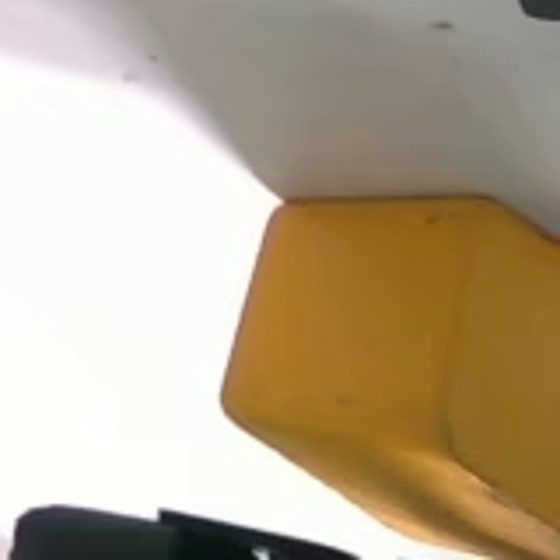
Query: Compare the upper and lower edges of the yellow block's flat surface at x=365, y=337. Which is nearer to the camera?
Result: the lower edge
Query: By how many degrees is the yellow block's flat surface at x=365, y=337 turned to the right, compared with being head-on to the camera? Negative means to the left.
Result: -45
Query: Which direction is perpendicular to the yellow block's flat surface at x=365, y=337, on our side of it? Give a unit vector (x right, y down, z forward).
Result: (-0.69, -0.36, -0.63)
